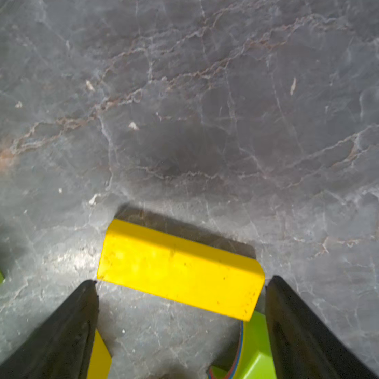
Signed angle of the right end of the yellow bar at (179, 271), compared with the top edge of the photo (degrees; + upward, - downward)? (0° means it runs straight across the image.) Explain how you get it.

Ends: right (263, 297); left (101, 248)
Result: -17

